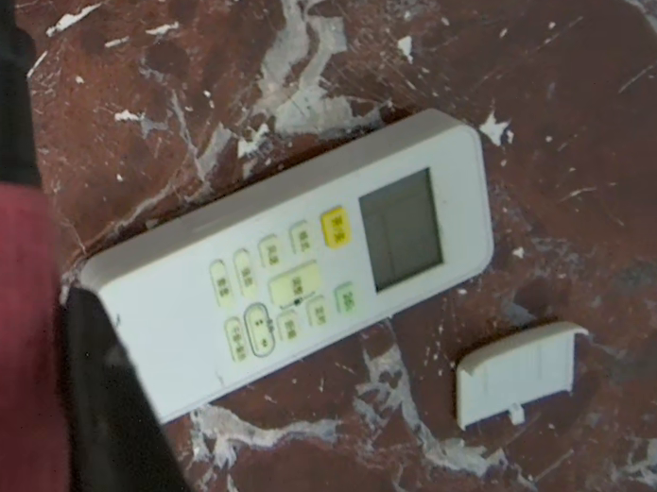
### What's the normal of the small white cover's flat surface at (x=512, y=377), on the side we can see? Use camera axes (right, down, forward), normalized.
(0.53, 0.60, -0.59)

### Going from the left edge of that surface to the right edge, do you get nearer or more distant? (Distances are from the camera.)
more distant

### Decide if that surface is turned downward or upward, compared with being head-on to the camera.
down

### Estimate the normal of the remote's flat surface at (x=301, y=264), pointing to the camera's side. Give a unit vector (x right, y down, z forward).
(0.56, 0.51, -0.65)

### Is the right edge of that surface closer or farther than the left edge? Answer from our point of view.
farther

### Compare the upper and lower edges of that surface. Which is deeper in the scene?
lower

